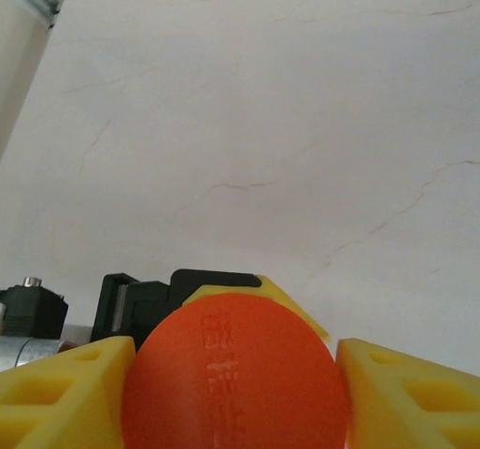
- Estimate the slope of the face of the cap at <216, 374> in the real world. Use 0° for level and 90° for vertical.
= 20°
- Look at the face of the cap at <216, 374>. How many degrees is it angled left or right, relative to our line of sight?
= 5° left
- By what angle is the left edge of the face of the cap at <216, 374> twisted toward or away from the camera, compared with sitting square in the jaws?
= 3° away
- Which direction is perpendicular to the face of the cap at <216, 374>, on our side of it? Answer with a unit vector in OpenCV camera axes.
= [-0.03, -0.36, -0.93]
